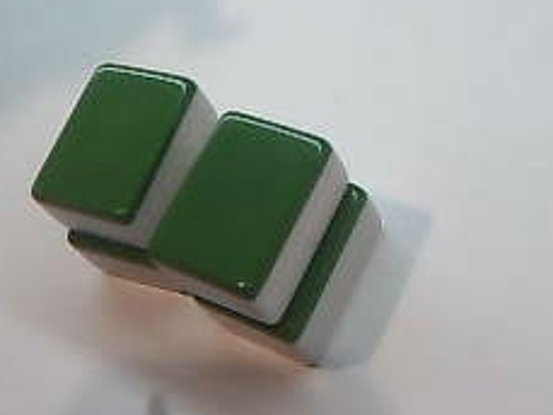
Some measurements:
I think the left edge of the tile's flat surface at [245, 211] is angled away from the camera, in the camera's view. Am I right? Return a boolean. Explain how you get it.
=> Normal (right, down, forward): x=-0.31, y=-0.43, z=-0.85
Result: True
